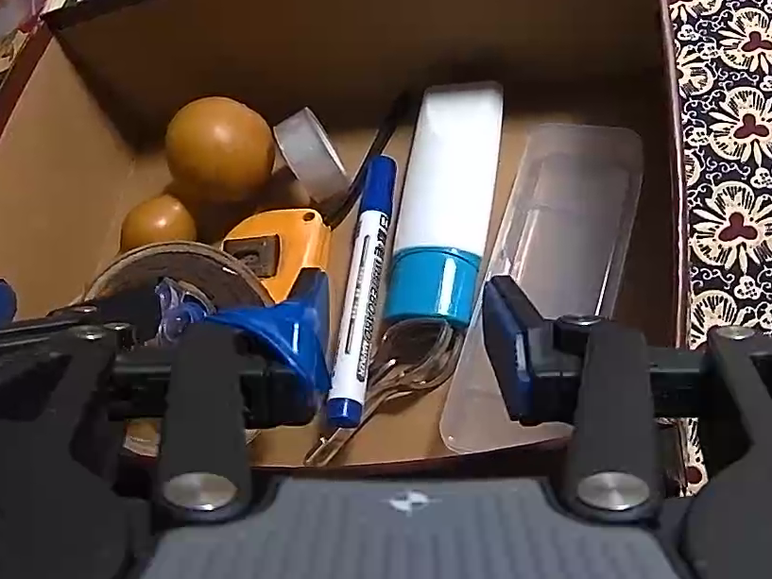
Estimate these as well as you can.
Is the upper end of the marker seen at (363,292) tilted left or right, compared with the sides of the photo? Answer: right
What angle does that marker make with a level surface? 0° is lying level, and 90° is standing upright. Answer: 8 degrees
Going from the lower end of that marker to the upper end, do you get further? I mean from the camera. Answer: yes
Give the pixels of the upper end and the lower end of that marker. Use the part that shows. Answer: (383,155) and (343,429)
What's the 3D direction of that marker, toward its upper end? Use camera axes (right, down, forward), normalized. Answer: [0.11, -0.85, 0.51]
